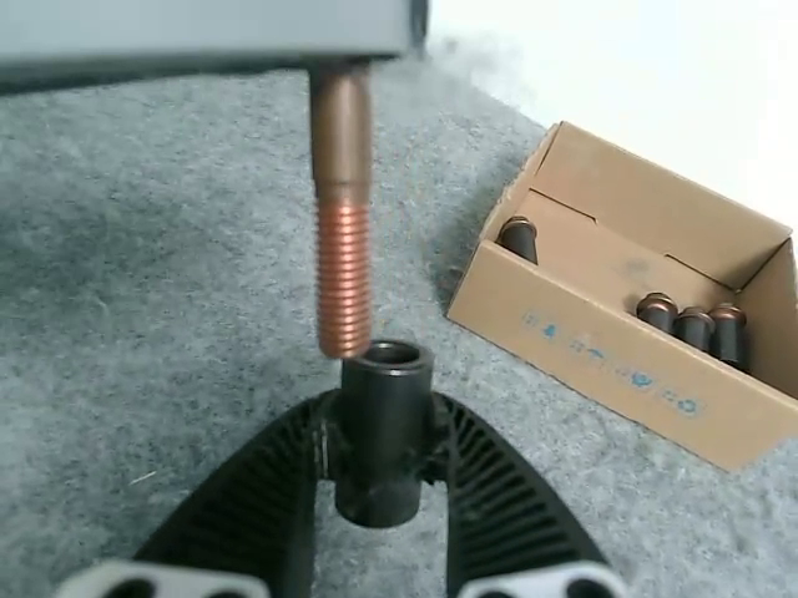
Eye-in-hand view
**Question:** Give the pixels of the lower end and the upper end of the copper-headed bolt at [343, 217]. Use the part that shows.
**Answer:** [346, 357] and [340, 64]

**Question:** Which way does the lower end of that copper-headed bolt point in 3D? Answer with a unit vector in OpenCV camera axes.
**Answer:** x=-0.01, y=0.96, z=0.29

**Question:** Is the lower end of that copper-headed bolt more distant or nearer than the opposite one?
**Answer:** more distant

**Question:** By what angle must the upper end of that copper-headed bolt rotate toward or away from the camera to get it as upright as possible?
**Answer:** turn it toward the camera by 29°

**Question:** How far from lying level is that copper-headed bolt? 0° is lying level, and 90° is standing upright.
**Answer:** 58°

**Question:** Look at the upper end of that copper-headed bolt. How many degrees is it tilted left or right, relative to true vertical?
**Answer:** left by 16°

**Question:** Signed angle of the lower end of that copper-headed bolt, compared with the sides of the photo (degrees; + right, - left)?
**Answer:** 1

